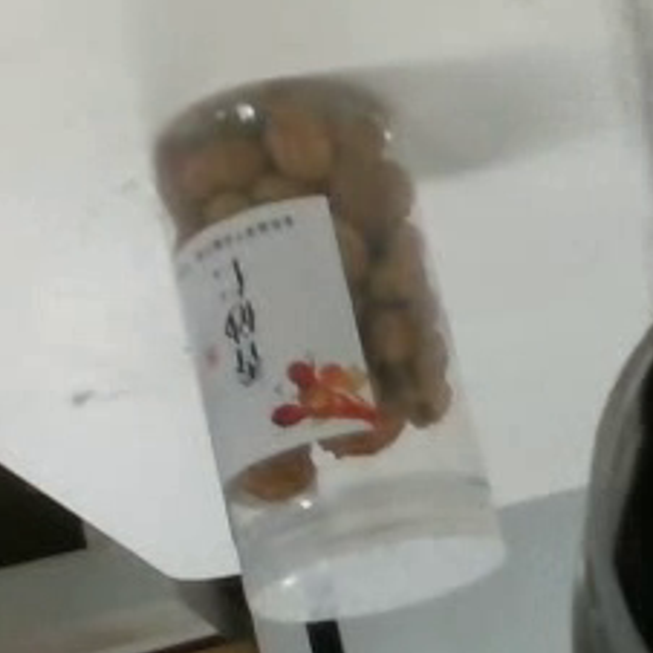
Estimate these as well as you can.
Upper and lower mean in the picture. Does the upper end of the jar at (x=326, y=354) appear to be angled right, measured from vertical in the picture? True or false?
False
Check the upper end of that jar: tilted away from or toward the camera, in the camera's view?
Away
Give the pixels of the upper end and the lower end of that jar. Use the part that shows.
(x=268, y=81) and (x=380, y=609)
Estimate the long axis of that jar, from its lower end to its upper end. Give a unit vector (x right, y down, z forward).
x=-0.18, y=-0.92, z=0.35
